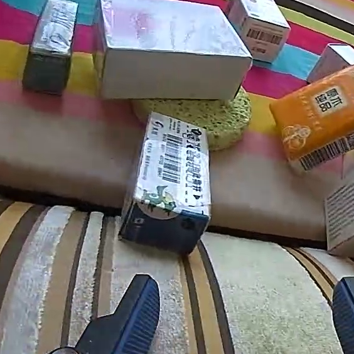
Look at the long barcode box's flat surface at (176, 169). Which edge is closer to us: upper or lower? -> Lower
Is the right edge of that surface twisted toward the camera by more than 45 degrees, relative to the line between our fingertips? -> No
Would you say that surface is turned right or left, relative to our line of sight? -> Right
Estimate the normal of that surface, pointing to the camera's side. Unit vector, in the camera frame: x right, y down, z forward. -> (0.29, -0.75, -0.60)
